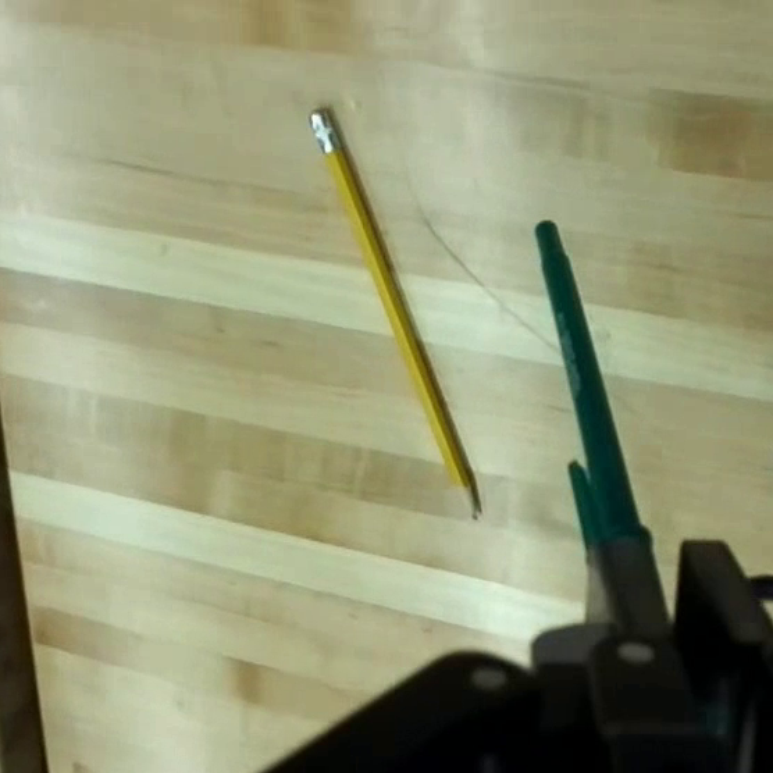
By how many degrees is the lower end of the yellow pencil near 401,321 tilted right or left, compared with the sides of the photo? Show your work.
Ends: lower 476,516; upper 318,109
Result: right by 21 deg
